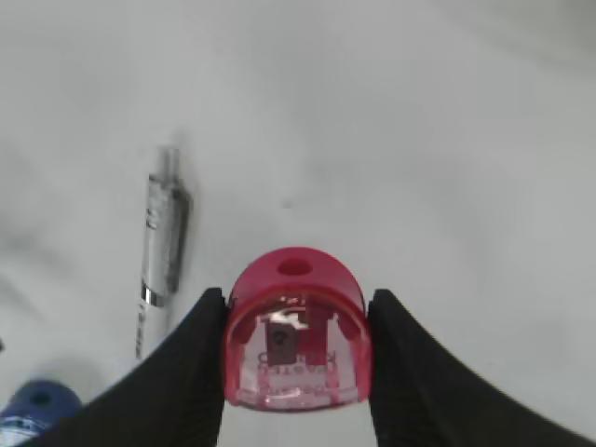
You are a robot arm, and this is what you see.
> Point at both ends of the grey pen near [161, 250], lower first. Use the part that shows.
[150, 359] and [171, 146]
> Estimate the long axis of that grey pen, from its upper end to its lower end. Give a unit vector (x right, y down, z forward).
[-0.17, 0.93, 0.32]
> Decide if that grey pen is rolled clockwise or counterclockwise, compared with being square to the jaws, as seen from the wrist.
Clockwise.
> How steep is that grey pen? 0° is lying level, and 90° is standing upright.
3°.
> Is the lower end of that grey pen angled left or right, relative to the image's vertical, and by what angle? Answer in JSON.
{"direction": "left", "degrees": 6}
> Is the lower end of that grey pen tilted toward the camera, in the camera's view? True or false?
False.
